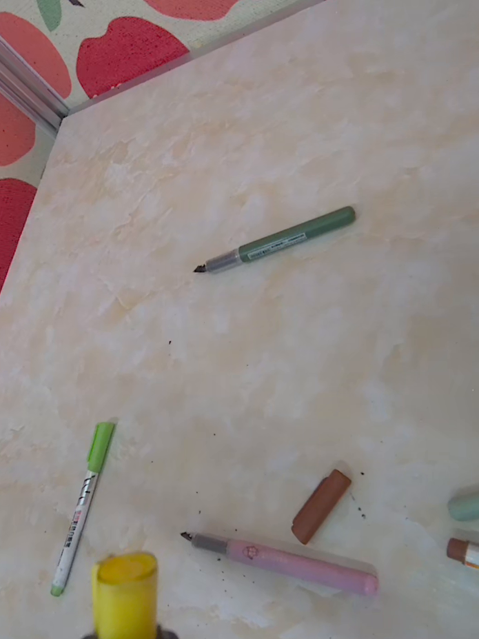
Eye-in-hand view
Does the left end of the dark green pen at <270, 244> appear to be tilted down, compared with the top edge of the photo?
yes
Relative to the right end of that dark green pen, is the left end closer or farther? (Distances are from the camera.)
farther
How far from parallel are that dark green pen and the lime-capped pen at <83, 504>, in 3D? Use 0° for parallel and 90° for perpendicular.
75 degrees
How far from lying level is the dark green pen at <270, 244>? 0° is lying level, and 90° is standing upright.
0 degrees
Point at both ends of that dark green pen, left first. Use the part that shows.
<195, 273> and <355, 212>
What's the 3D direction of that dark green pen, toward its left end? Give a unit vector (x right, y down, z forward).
[-0.86, 0.21, 0.46]
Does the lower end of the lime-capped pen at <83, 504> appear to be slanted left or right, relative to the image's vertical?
left
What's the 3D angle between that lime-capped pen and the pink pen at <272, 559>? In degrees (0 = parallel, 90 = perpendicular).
82 degrees
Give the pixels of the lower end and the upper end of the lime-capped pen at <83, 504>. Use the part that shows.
<55, 596> and <108, 421>
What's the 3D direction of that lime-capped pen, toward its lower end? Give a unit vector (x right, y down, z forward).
[-0.25, 0.91, -0.32]
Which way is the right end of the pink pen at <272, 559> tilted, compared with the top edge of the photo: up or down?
down
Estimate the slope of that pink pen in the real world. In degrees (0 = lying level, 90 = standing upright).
1 degree
